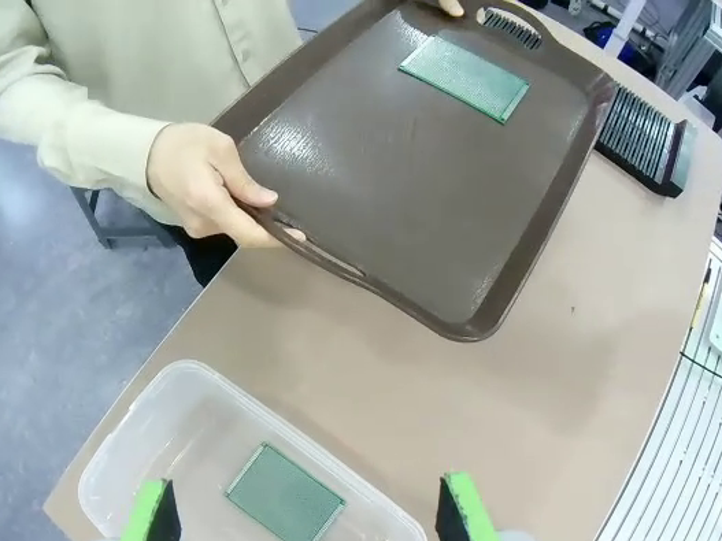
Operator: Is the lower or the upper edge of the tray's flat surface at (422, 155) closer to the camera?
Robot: lower
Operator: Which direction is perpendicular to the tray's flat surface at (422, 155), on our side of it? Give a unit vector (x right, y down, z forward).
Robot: (0.02, -0.37, -0.93)
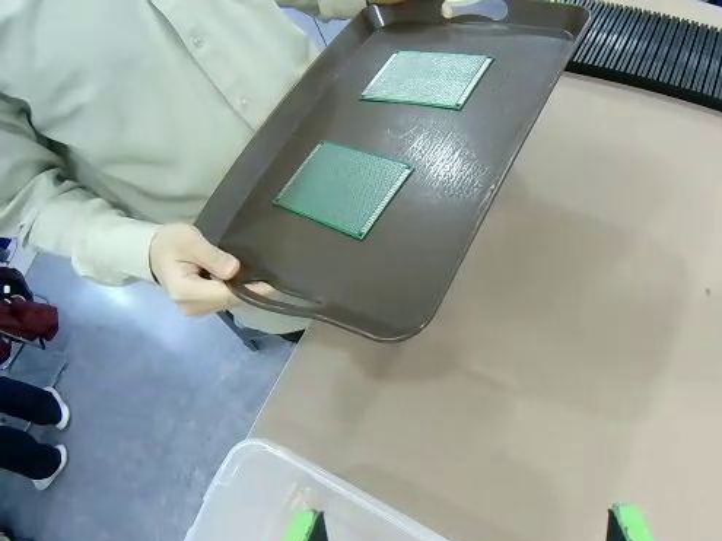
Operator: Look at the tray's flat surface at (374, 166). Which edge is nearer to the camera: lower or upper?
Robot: lower
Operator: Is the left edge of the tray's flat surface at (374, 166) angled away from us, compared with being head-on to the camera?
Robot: yes
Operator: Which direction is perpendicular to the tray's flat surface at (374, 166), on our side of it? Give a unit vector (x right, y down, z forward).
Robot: (-0.42, -0.48, -0.77)
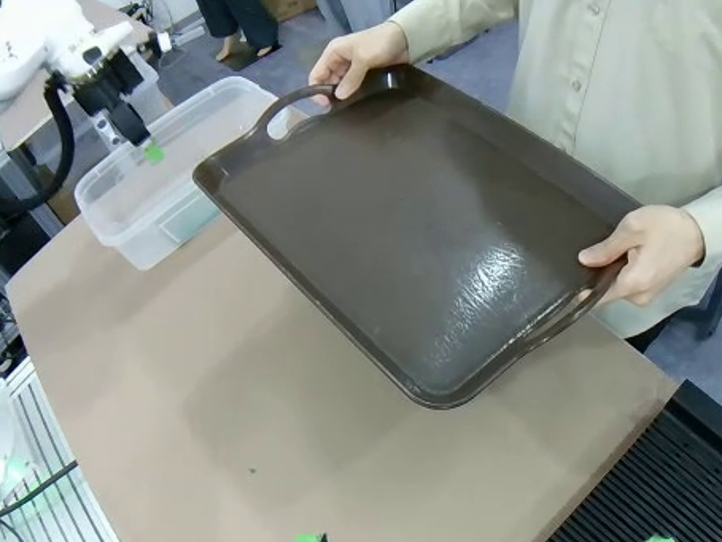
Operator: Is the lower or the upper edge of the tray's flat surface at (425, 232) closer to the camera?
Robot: lower
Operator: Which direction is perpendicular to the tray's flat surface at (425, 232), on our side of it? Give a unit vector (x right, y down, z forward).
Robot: (-0.10, -0.64, -0.76)
